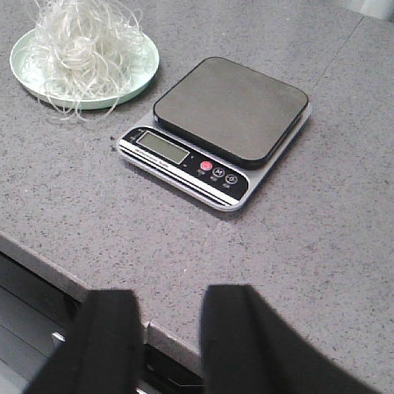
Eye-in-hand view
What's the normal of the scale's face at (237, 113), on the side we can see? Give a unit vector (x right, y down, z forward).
x=0.12, y=-0.63, z=-0.77

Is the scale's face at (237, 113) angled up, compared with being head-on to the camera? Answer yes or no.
yes

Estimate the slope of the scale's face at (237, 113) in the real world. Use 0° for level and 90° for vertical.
1 deg

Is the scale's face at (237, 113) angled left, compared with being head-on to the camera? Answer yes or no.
no

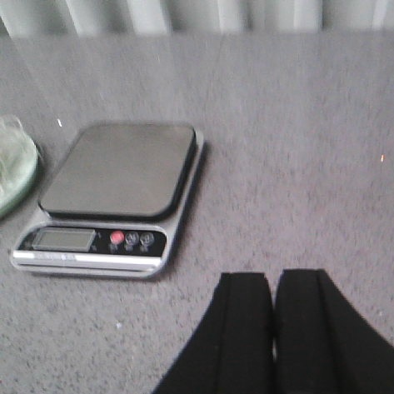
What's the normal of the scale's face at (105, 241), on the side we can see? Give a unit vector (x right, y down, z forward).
x=-0.19, y=-0.58, z=-0.79

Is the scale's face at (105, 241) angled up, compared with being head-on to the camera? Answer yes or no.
yes

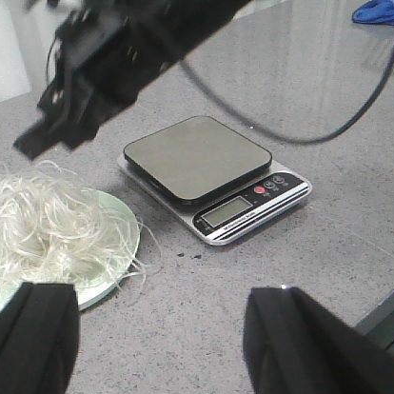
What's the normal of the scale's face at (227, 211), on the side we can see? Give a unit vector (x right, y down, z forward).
x=0.04, y=-0.72, z=-0.69

